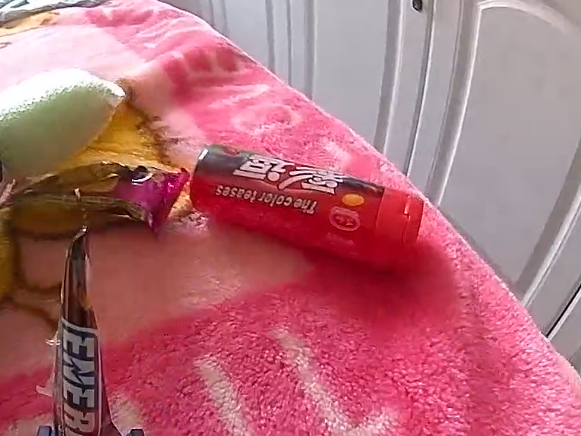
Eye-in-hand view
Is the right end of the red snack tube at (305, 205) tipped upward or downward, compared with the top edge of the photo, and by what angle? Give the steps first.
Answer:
Ends: right (416, 241); left (191, 177)
Result: 16° down.
